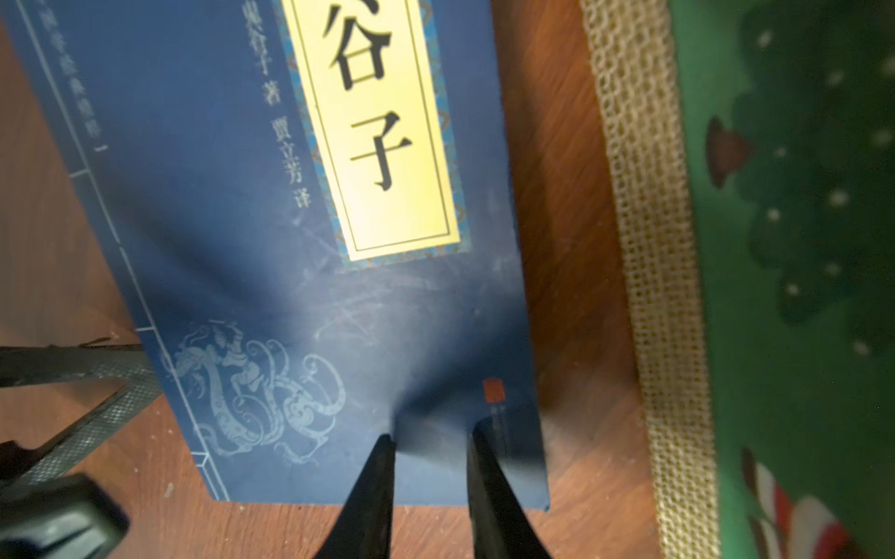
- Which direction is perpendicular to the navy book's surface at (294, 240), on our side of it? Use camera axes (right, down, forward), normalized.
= x=-0.14, y=0.29, z=-0.95
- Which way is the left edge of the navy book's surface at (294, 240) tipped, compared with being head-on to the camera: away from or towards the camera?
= away
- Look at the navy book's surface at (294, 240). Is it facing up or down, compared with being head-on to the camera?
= down
